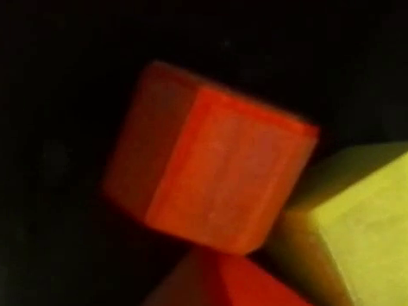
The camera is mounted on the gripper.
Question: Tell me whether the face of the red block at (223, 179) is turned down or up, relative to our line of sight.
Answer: Down.

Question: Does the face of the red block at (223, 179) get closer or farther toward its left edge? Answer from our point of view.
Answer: Closer.

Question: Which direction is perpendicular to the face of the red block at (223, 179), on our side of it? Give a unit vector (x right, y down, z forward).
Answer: (0.33, 0.22, -0.92)

